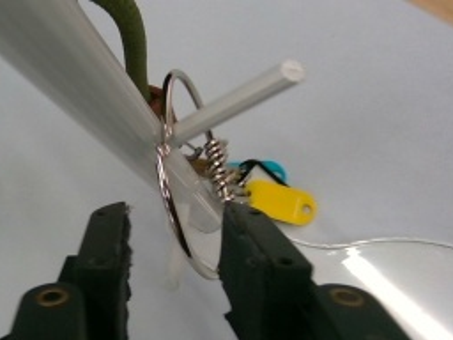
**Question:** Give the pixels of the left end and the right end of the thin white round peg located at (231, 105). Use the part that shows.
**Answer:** (167, 140) and (302, 66)

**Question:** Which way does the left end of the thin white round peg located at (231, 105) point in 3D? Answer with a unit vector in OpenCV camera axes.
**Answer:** (-0.72, 0.27, 0.64)

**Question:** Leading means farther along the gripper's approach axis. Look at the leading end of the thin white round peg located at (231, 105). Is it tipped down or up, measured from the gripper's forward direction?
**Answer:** Down

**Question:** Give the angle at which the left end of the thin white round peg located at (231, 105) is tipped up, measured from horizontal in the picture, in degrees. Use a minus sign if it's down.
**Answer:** -29

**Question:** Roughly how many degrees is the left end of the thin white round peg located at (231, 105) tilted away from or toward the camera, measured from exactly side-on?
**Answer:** Away by 37 deg

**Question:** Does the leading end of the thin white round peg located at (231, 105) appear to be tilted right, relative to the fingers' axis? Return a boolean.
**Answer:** False

